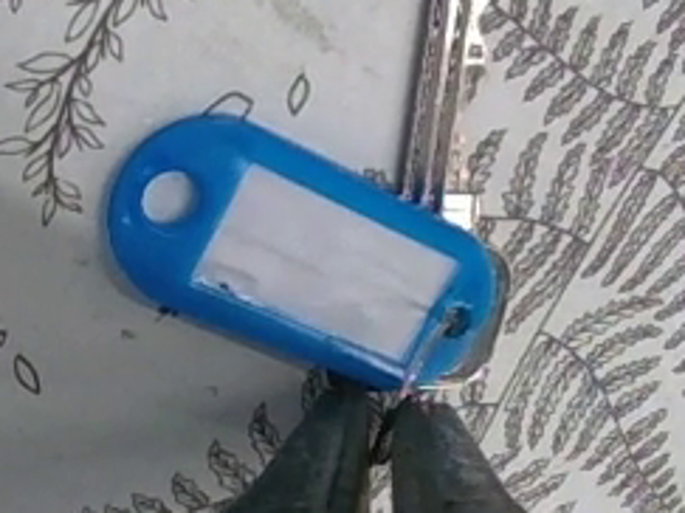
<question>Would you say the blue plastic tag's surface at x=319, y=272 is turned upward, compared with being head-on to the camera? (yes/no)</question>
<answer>no</answer>
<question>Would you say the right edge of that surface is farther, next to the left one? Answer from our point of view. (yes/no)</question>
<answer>yes</answer>
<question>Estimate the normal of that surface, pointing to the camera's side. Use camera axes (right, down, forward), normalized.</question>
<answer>x=0.34, y=0.36, z=-0.87</answer>
